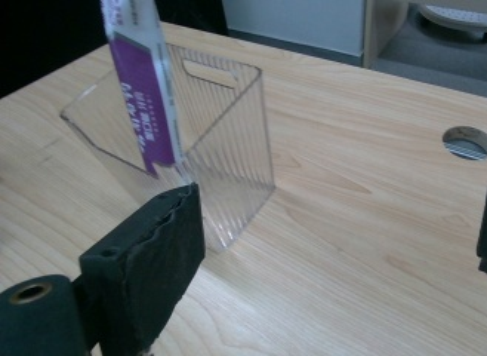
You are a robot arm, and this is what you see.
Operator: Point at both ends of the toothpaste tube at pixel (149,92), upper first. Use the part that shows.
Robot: (127,0) and (168,171)
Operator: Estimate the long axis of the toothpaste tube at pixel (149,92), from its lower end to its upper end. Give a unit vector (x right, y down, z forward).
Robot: [-0.16, -0.95, -0.28]
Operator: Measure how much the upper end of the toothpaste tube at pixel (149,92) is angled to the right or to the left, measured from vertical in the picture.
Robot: To the left by 13°
